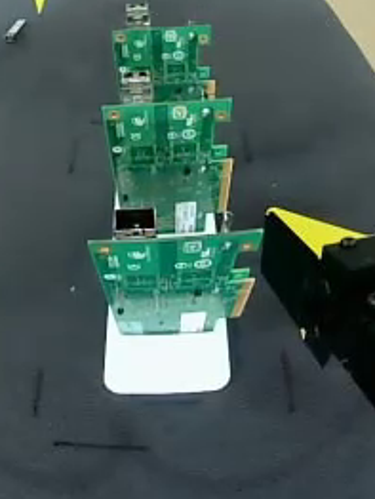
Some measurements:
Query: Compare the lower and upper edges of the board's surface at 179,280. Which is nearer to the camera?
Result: Upper.
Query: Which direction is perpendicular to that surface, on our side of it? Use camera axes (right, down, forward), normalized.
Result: [0.07, 0.87, -0.49]
